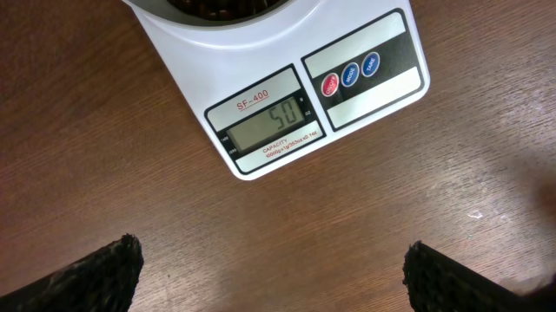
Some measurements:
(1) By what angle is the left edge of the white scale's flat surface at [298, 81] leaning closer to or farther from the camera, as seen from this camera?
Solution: 6° closer
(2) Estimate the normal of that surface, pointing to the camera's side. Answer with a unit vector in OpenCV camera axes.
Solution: (0.03, 0.36, -0.93)
